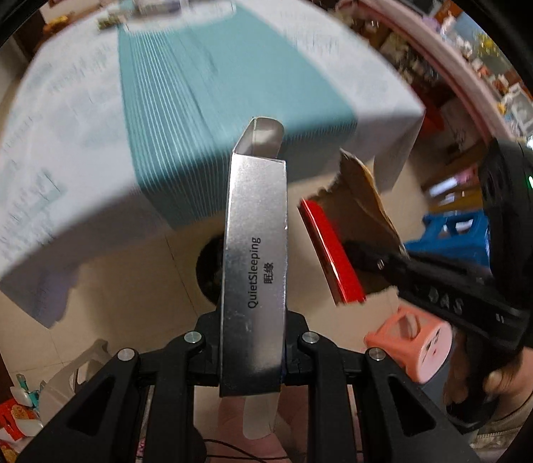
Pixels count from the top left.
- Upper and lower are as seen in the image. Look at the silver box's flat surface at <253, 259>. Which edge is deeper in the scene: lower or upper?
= Upper.
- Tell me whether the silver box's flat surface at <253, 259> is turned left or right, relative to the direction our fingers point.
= Right.
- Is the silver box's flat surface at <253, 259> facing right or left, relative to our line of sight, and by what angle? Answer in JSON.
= {"direction": "right", "degrees": 12}
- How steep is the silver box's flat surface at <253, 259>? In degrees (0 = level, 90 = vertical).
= 6°.
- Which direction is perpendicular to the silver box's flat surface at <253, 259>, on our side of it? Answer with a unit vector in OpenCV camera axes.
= (0.26, -0.26, -0.93)
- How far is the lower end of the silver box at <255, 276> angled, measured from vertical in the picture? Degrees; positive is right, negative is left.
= -2
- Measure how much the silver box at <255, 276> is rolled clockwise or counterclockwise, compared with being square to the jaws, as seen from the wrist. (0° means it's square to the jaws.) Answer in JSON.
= {"direction": "clockwise", "degrees": 2}
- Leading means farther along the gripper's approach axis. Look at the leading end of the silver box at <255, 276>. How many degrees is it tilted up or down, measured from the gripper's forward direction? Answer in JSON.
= {"direction": "up", "degrees": 62}
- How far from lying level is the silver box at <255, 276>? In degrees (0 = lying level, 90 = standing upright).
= 4°.
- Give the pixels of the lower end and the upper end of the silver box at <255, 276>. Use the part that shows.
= <250, 398> and <259, 153>
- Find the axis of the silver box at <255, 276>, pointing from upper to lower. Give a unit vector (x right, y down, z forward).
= (-0.02, 0.96, -0.27)
